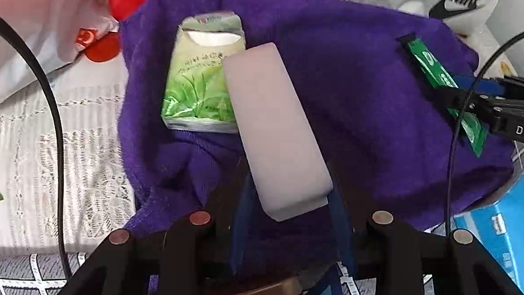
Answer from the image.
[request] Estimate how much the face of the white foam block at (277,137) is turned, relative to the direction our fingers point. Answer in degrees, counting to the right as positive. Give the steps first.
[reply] Normal (right, down, forward): (-0.07, -0.25, -0.97)
Fingers: (0.08, -0.44, 0.90)
Result: 1
